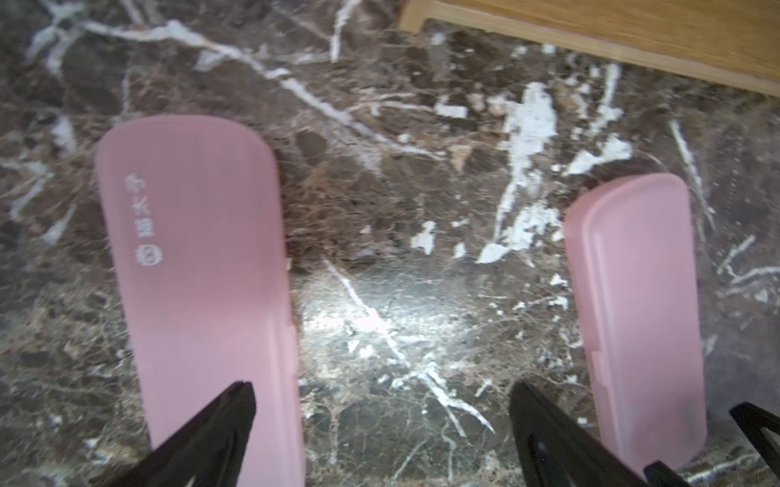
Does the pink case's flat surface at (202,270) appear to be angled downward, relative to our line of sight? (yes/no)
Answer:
Yes
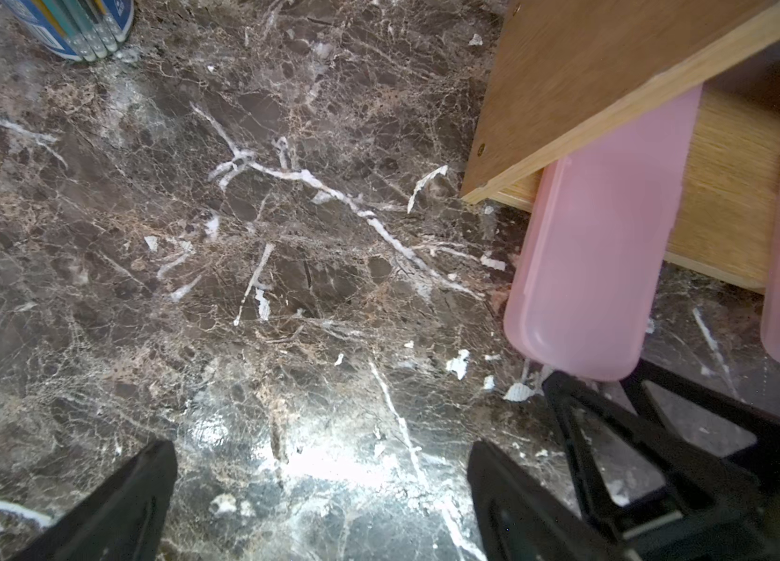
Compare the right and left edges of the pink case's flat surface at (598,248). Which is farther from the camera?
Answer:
Right
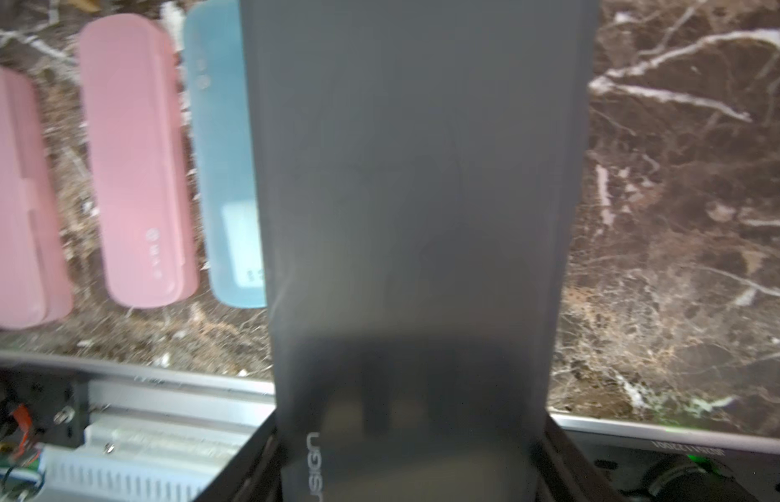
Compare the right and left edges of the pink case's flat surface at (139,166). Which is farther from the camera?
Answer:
Left
